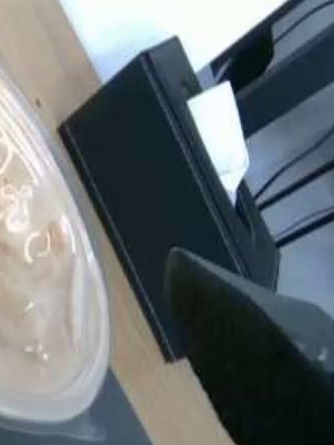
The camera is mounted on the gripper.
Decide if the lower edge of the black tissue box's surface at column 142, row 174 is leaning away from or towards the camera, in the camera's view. Away.
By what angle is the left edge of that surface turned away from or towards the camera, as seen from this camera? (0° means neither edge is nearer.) 14° away.
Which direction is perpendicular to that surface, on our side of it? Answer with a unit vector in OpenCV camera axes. x=-0.20, y=0.29, z=-0.94
